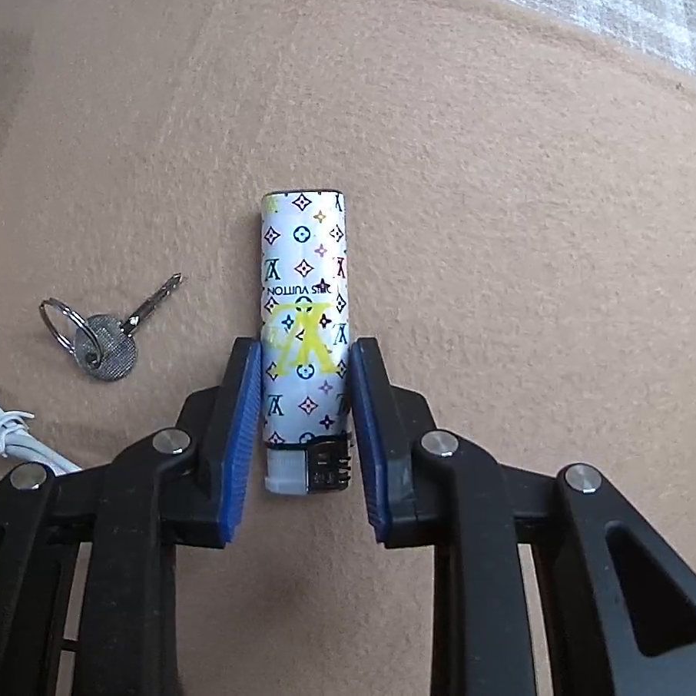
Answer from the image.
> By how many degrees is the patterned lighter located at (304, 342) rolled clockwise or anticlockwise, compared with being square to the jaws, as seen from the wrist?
3 deg anticlockwise
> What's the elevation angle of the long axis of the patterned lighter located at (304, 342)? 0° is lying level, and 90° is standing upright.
0 deg
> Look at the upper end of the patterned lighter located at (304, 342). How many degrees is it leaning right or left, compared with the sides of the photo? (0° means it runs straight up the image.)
2 deg left
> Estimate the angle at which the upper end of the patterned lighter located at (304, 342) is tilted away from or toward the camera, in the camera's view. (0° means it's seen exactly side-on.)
1 deg away from the camera
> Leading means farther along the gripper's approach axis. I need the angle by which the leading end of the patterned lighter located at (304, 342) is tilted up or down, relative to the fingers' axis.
61 deg up
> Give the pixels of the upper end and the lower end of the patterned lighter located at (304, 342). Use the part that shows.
(298, 190) and (309, 494)
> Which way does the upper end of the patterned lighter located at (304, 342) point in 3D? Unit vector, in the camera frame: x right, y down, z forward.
x=-0.05, y=-1.00, z=0.00
